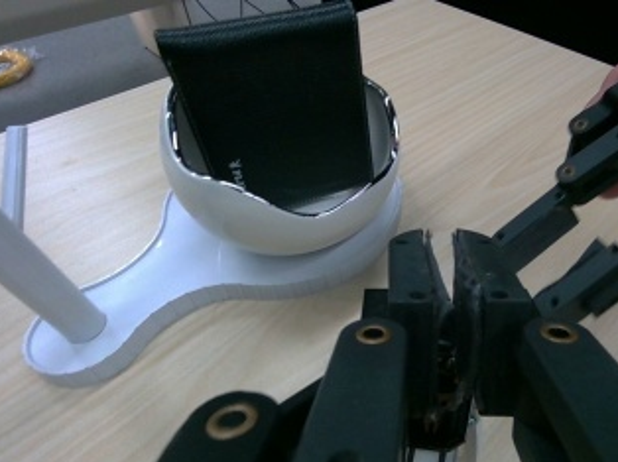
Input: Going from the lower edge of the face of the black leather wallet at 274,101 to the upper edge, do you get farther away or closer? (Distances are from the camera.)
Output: Closer.
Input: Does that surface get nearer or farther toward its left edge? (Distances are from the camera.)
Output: Nearer.
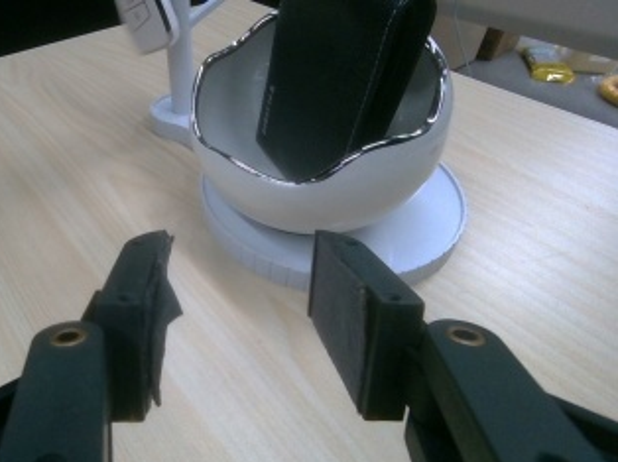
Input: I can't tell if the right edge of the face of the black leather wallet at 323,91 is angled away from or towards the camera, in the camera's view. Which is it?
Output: Towards the camera.
